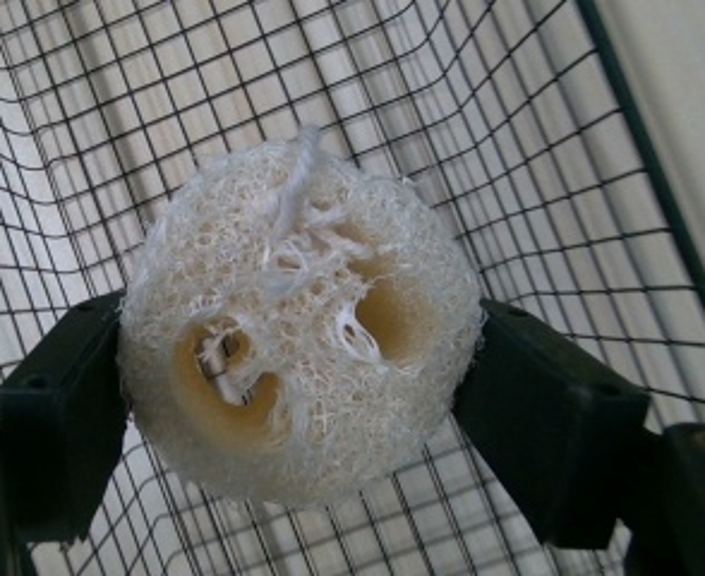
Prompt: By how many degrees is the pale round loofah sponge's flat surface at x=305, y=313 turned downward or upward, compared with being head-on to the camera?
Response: 9 degrees downward.

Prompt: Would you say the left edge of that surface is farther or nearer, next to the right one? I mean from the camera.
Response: Nearer.

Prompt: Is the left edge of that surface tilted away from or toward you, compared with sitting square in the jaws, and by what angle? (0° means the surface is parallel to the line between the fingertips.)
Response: 3 degrees toward me.

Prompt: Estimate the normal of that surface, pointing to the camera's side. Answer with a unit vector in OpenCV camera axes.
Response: (0.26, 0.11, -0.96)

